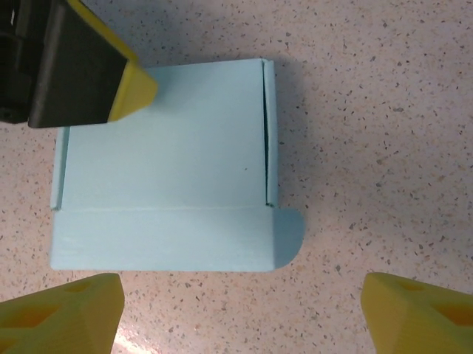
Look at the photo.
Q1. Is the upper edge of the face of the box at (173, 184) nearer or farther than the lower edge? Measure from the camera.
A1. farther

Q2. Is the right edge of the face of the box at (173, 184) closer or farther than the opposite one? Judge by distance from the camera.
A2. closer

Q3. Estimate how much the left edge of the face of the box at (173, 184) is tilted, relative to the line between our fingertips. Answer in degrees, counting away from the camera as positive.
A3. 6

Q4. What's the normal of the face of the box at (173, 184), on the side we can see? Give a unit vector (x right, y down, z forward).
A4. [-0.12, -0.20, -0.97]

